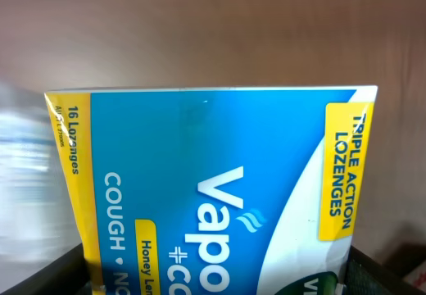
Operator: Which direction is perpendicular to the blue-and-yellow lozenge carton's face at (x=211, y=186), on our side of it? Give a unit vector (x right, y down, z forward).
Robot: (-0.10, 0.16, -0.98)
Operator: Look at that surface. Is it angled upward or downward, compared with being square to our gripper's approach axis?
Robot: upward
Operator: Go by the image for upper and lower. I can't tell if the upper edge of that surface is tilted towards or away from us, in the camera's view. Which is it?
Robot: towards us
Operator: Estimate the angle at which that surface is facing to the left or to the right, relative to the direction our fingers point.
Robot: 3 degrees to the left
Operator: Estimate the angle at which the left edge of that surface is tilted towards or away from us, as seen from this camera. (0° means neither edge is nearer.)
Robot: 6 degrees away from us
